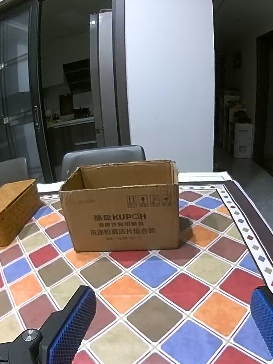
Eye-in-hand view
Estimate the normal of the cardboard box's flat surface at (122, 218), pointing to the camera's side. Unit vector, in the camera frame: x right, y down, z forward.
[-0.10, 0.40, -0.91]

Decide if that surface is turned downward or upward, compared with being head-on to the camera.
Downward

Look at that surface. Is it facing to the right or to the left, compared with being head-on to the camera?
To the left

